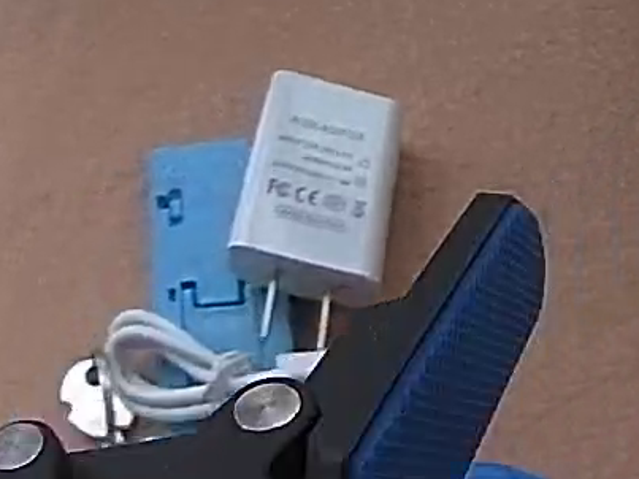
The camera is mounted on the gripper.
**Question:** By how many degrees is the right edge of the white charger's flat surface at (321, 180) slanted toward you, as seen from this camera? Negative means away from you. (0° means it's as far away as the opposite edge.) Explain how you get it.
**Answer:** Normal (right, down, forward): [0.04, -0.38, -0.92]
Result: -3

